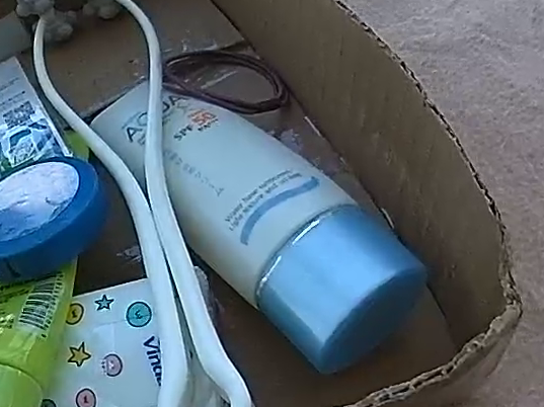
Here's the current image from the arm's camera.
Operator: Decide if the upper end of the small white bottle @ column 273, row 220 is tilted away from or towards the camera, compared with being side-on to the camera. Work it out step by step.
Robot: Ends: upper column 156, row 104; lower column 379, row 346
Axis, lower to upper (right, down, forward): [-0.55, -0.56, 0.62]
Result: away
